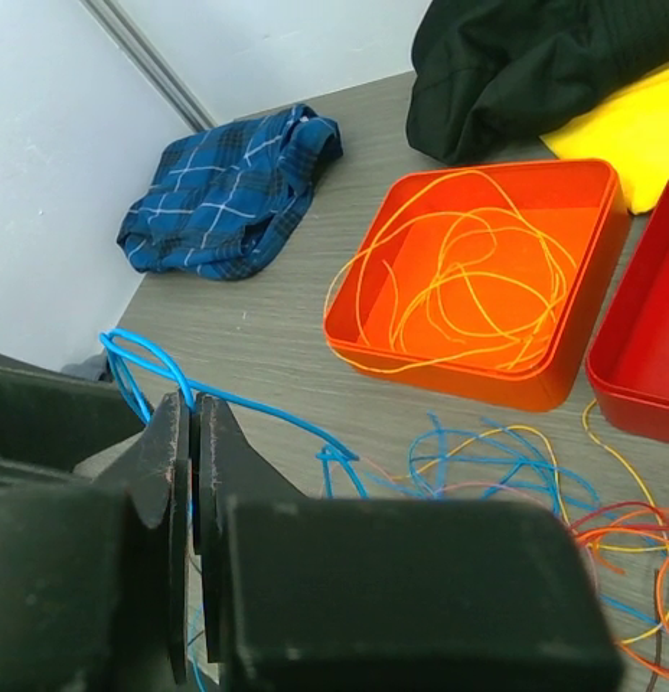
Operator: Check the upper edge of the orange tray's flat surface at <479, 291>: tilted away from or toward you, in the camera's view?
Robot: away from me
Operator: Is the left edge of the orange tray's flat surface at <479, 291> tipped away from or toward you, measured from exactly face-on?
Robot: away from me
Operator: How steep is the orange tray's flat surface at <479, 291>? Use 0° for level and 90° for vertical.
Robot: 1°
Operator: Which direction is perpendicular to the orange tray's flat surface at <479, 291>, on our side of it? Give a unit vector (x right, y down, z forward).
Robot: [-0.46, -0.49, -0.74]
